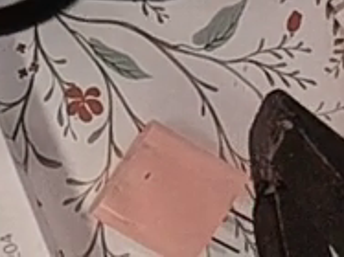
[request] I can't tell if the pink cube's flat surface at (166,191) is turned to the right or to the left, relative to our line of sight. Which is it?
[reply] Right.
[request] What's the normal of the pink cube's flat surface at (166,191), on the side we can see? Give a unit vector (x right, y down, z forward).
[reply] x=0.19, y=-0.06, z=-0.98
